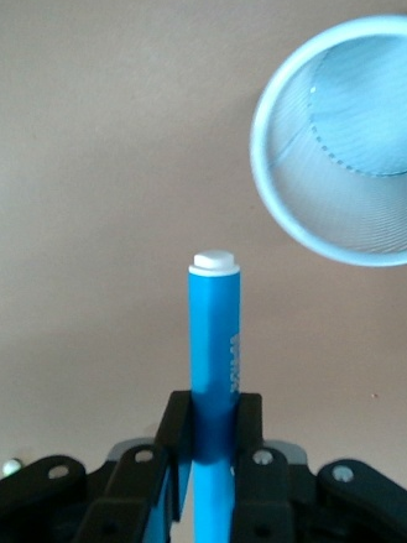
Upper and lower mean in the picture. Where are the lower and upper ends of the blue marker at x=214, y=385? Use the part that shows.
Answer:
x=210, y=542 and x=217, y=250
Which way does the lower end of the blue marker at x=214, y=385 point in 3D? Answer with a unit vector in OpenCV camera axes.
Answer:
[-0.02, 0.99, 0.15]
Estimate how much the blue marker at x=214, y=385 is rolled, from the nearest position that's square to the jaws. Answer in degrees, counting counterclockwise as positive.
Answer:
-3
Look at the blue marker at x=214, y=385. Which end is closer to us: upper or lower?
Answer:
The upper end.
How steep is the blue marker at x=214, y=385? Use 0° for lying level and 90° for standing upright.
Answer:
22°.
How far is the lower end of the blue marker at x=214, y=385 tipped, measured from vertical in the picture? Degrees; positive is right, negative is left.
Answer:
-1
